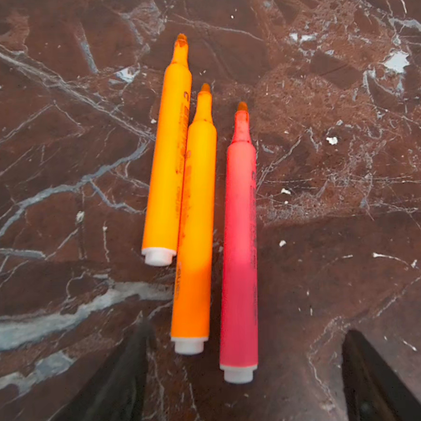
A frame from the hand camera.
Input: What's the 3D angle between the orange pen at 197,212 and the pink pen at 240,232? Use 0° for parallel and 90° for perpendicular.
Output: 1 degree.
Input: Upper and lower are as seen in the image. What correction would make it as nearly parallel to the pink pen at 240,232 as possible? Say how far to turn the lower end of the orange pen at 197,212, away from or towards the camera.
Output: 0 degrees.
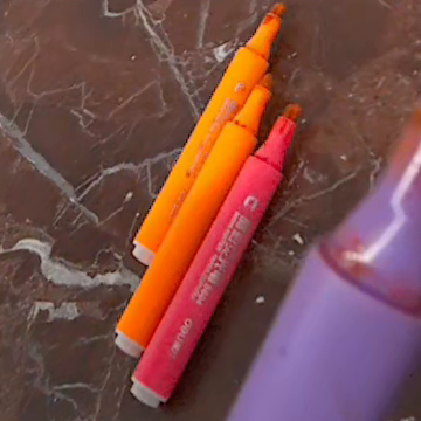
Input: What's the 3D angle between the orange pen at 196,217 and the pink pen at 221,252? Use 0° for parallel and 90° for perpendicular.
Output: 1 degree.
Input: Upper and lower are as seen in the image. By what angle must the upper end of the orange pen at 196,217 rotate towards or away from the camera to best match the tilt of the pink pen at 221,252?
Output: Turn it towards the camera by 1 degree.
